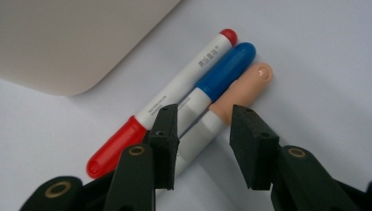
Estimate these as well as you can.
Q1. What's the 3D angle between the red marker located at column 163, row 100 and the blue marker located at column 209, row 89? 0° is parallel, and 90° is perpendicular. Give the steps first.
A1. Ends: left column 87, row 173; right column 234, row 32
Axis, right to left (right, down, forward): (-0.71, 0.69, -0.09)
Other ends: upper column 251, row 43; lower column 171, row 130
Other axis, lower to upper: (0.68, -0.73, 0.10)
Result: 3°

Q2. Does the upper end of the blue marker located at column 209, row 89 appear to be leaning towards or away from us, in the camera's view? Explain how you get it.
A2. Ends: upper column 251, row 43; lower column 171, row 130
Axis, lower to upper (right, down, forward): (0.68, -0.73, 0.10)
Result: away

